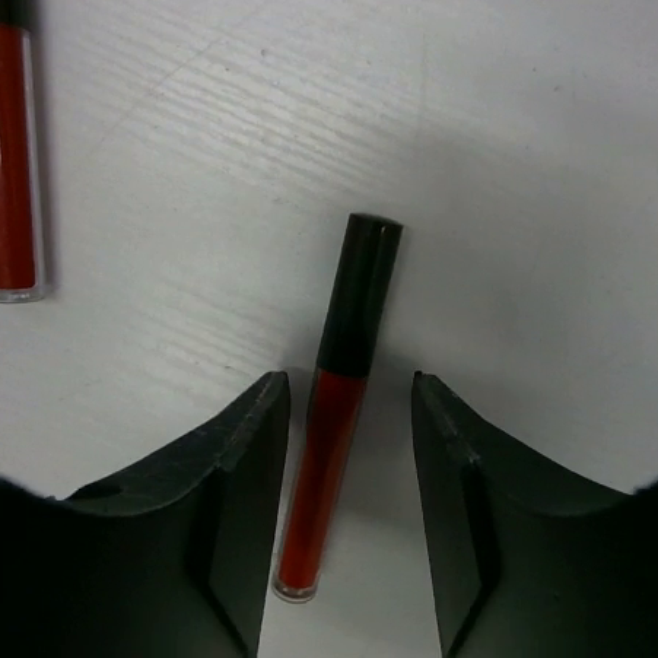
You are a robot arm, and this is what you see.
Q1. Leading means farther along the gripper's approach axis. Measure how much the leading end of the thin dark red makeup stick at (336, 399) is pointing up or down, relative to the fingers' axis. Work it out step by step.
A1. Ends: upper (376, 216); lower (293, 602)
Axis, lower to upper (right, down, forward): (0.19, -0.95, -0.26)
Fingers: (0.03, -0.78, 0.62)
Result: up by 54 deg

